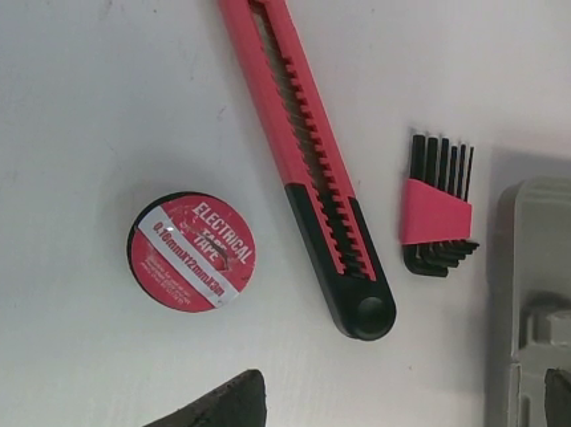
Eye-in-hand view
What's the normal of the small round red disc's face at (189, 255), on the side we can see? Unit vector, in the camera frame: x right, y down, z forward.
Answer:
(0.26, -0.08, -0.96)
